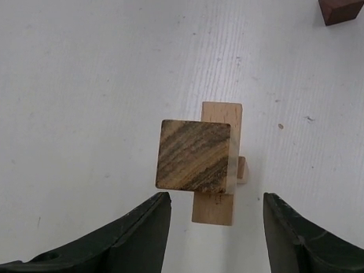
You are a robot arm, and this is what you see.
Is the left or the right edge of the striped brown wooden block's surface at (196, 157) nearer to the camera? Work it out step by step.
Normal (right, down, forward): x=-0.21, y=-0.17, z=-0.96
Result: right

